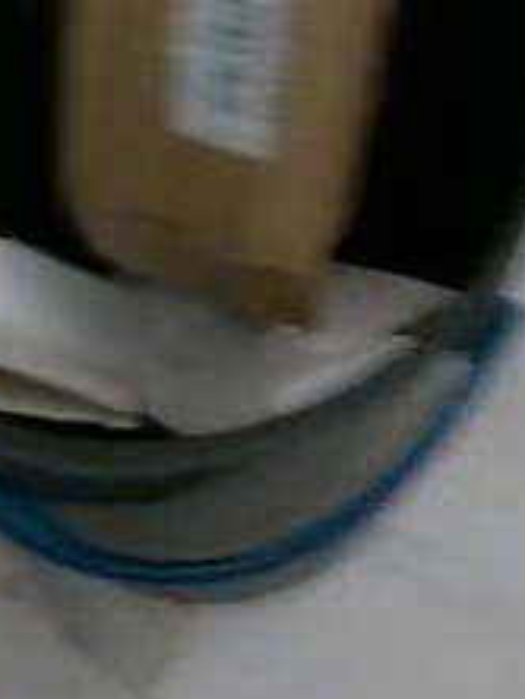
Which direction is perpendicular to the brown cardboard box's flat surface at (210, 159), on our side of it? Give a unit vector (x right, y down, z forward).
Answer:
(-0.55, 0.36, -0.75)
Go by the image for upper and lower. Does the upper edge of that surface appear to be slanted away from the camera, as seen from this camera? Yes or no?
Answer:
No.
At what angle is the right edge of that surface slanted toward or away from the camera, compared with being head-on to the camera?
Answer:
37 degrees toward the camera.
